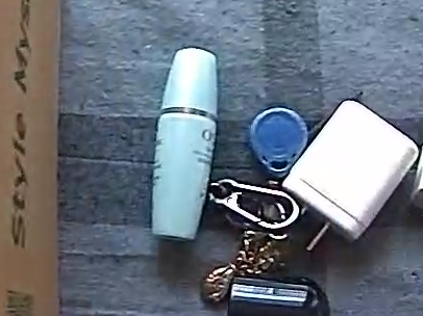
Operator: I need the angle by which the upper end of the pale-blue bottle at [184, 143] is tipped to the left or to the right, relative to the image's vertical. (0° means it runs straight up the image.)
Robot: To the right by 7°.
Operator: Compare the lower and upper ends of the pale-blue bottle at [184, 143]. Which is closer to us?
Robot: The lower end.
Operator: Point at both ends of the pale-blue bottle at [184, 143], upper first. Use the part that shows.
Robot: [196, 46] and [172, 239]
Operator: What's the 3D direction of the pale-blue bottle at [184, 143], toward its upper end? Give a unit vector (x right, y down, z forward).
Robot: x=0.11, y=-0.97, z=0.21
